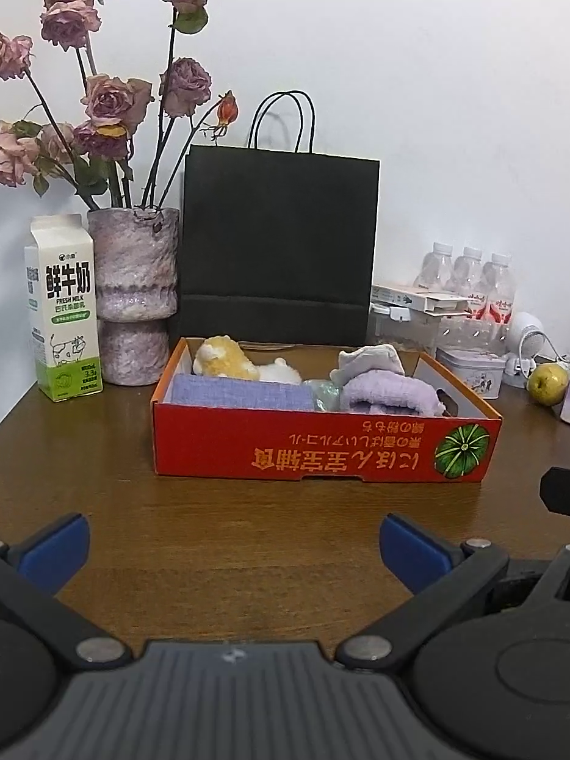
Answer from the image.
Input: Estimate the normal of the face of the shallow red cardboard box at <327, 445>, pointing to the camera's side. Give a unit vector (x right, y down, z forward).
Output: [0.09, 0.38, -0.92]
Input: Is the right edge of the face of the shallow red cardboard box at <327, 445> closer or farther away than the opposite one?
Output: Farther away
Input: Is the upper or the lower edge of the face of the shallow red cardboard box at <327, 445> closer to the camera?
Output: The upper edge
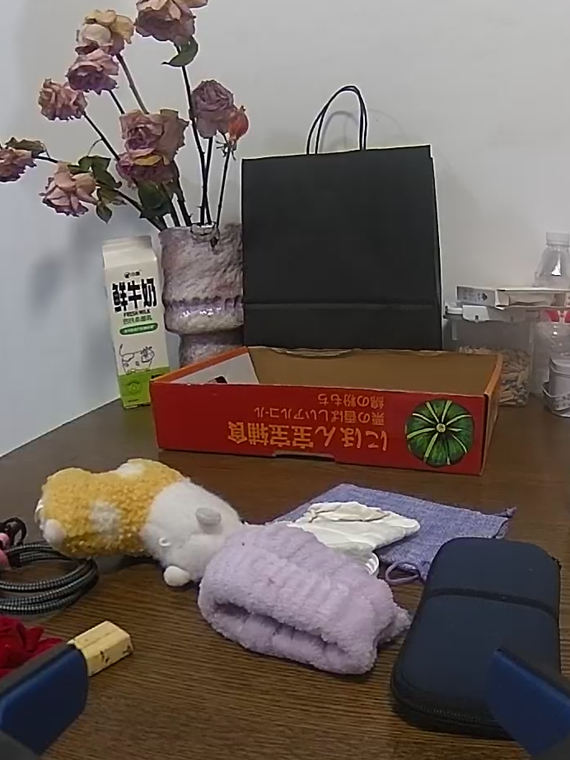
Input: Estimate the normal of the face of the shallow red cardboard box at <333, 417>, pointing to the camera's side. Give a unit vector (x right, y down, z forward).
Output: [-0.38, 0.24, -0.90]
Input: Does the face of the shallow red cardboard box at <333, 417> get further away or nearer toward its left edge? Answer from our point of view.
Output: Further away
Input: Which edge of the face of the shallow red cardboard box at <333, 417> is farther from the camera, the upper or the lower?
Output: The lower edge
